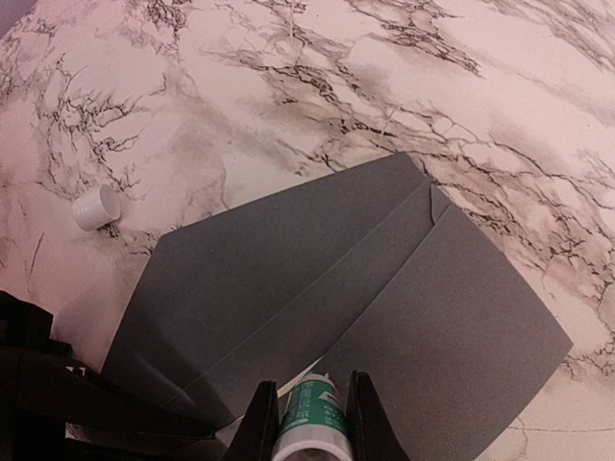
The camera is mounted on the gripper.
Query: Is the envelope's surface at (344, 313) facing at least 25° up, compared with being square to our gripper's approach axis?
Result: yes
